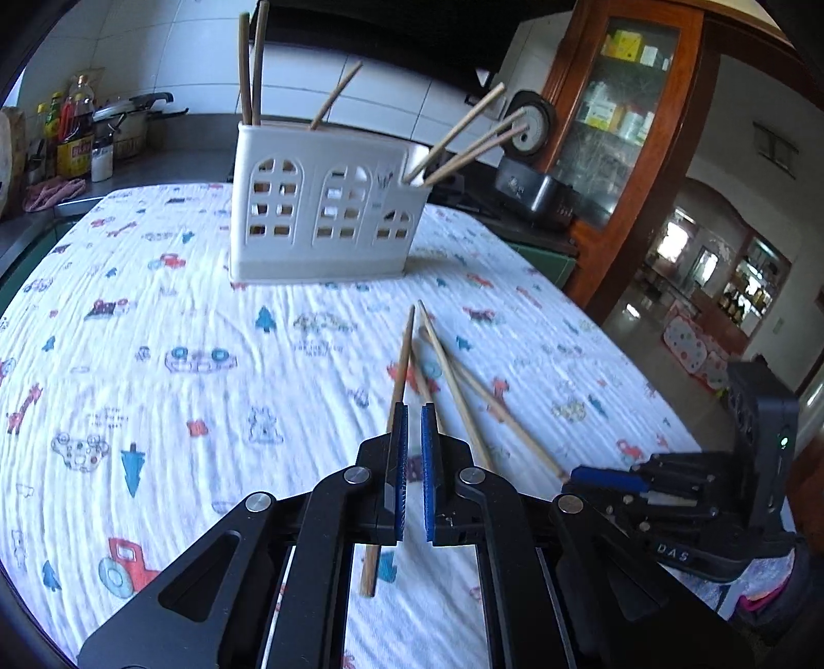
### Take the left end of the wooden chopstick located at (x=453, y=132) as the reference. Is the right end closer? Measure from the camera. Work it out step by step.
Ends: right (x=504, y=85); left (x=405, y=184)
Axis, left to right (right, down, forward): (0.61, -0.45, -0.65)
Result: Yes.

